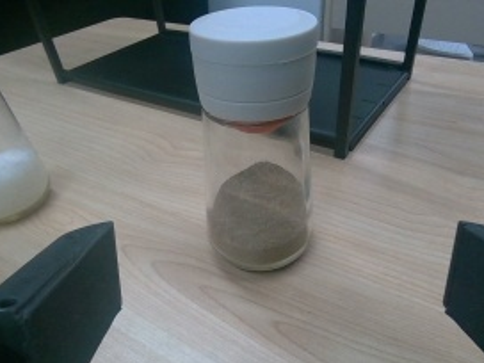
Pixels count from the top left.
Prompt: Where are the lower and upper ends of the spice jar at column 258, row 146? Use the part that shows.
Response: column 261, row 269 and column 254, row 8

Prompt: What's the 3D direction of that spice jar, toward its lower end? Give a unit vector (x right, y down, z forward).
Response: (0.05, 0.81, 0.59)

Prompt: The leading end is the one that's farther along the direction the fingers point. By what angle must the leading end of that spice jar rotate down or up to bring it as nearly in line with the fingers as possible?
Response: turn it 67 degrees up

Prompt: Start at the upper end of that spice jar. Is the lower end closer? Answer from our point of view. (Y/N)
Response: N

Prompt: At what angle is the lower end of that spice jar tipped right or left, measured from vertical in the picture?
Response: 2 degrees right

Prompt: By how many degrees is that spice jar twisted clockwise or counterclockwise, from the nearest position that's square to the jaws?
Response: 3 degrees counterclockwise

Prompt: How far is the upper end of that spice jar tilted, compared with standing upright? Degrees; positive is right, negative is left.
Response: 0

